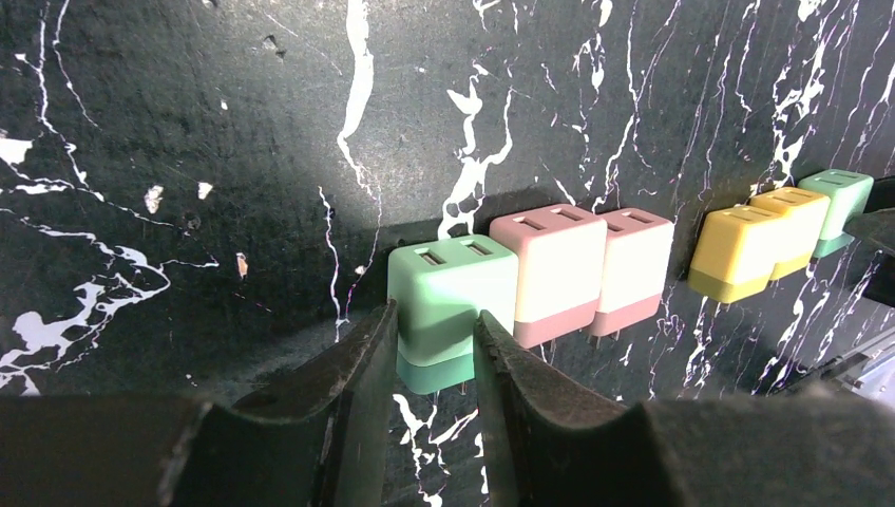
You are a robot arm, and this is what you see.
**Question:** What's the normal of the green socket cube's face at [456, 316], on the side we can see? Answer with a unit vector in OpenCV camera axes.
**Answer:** (0.50, 0.30, -0.81)

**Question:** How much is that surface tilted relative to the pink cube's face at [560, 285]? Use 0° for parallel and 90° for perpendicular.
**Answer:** 2 degrees

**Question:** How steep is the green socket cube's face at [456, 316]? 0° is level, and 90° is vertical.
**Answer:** 6 degrees

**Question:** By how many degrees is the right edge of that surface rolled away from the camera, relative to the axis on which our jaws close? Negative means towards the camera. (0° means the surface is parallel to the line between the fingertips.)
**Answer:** 29

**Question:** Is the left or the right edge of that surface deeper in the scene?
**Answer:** right

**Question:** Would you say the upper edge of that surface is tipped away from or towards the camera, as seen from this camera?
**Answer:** towards

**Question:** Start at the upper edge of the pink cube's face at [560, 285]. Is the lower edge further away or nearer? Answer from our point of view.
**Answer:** further away

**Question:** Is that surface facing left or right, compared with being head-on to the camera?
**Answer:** right

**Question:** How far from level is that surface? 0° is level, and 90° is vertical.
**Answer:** 4 degrees

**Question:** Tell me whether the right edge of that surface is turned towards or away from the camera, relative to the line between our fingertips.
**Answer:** away

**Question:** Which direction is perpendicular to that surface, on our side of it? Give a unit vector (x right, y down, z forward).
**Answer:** (0.49, 0.34, -0.80)

